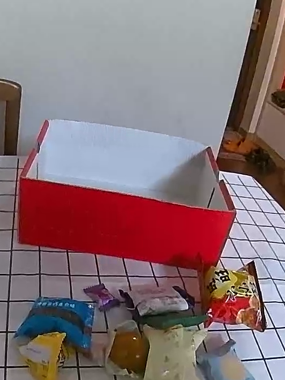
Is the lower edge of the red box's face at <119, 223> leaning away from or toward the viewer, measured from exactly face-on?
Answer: away from the viewer
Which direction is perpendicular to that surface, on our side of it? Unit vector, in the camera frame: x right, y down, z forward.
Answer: x=0.00, y=0.57, z=-0.82
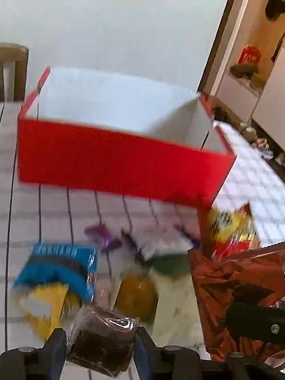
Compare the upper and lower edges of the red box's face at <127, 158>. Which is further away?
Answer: the lower edge
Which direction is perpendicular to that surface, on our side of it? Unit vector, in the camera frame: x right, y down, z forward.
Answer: x=0.03, y=0.71, z=-0.70
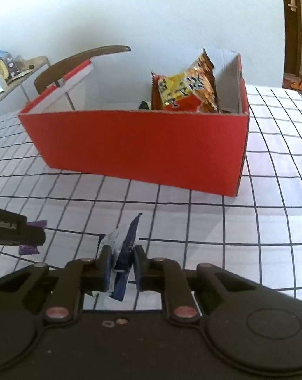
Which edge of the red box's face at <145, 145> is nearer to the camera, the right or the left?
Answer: the right edge
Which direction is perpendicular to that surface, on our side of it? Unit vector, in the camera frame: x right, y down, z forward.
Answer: x=-0.31, y=0.80, z=-0.50
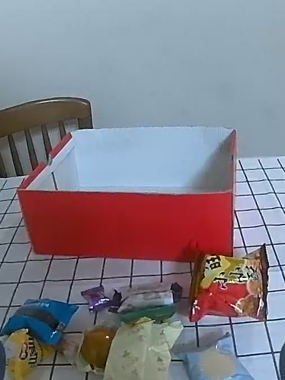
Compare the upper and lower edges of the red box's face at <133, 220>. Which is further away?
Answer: the lower edge
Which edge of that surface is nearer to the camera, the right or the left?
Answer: the right edge
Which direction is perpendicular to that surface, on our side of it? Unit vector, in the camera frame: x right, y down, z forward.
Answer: x=-0.20, y=0.55, z=-0.81
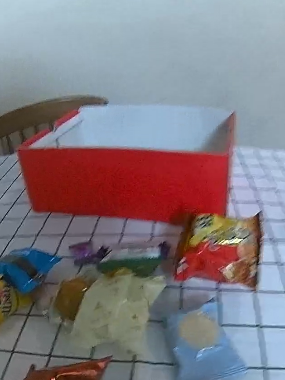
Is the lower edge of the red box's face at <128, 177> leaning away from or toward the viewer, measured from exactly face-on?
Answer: away from the viewer
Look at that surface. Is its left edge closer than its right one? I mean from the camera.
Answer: no
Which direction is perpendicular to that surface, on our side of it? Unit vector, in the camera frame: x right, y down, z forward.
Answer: x=-0.27, y=0.53, z=-0.80
